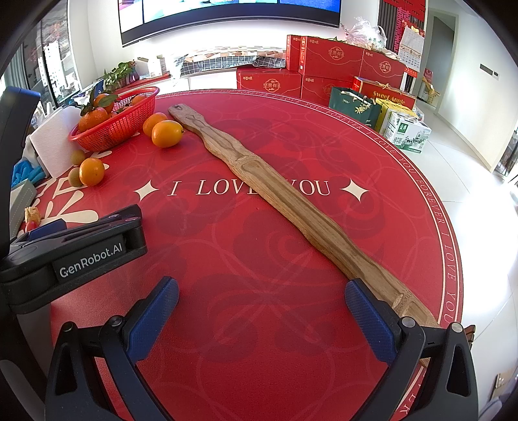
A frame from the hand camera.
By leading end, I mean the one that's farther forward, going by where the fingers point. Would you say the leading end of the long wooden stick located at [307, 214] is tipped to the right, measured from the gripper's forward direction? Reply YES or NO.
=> NO
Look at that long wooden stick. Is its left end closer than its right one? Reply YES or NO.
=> NO
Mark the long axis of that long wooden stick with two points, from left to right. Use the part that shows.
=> [169, 108] and [430, 335]
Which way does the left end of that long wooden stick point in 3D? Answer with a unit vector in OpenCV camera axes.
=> (-0.62, -0.60, 0.50)
